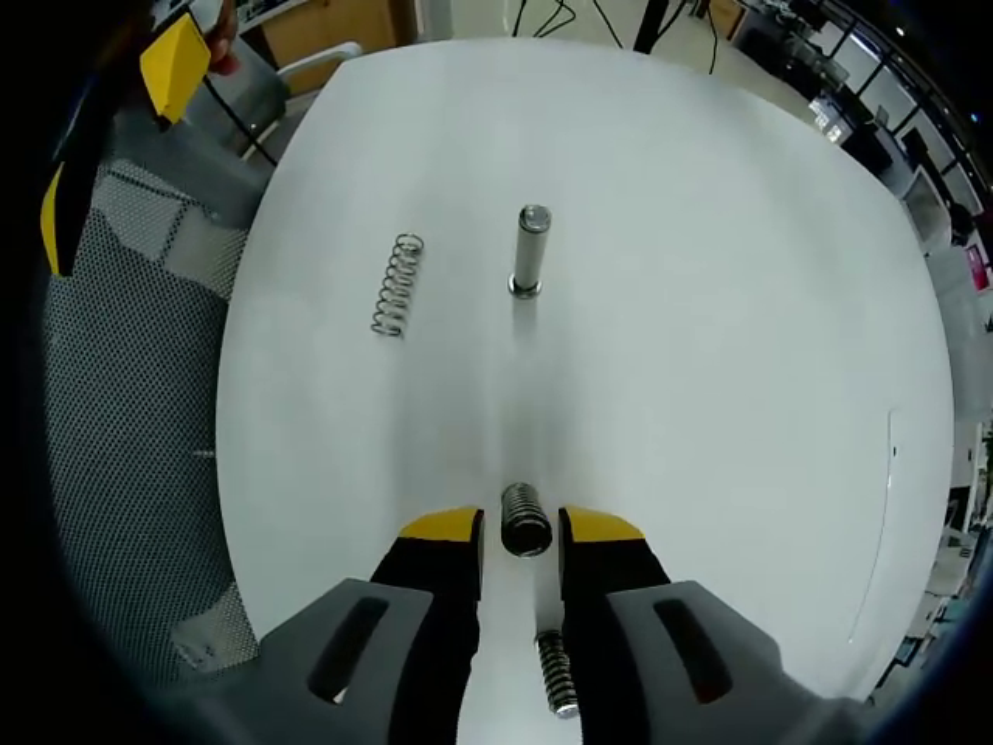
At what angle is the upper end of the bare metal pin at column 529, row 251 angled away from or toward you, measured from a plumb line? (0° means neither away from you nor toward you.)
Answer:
Away from me by 1°.
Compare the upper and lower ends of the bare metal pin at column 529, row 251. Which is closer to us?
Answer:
The upper end.
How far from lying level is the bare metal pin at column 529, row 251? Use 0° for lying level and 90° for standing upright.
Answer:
89°.
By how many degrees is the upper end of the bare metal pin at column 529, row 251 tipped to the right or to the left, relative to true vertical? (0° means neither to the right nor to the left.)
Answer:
0°.
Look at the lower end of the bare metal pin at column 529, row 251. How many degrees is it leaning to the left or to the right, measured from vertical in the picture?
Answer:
To the left by 10°.
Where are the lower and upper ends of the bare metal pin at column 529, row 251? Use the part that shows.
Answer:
column 522, row 297 and column 537, row 205
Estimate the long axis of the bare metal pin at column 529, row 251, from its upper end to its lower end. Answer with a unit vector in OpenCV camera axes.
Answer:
(0.00, 0.22, 0.98)
